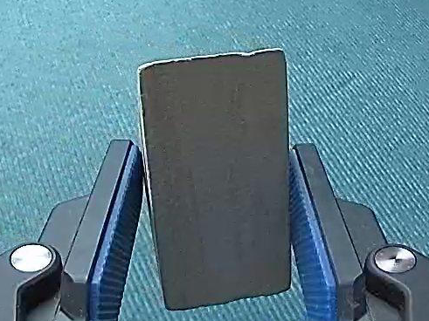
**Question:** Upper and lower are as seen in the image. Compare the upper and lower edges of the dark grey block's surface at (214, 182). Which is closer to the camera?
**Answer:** upper

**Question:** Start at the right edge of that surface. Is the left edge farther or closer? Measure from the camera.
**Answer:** closer

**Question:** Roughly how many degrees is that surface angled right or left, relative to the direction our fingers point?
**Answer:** right by 8°

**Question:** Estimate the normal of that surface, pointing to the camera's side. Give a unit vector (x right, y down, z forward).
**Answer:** [0.16, 0.36, -0.92]

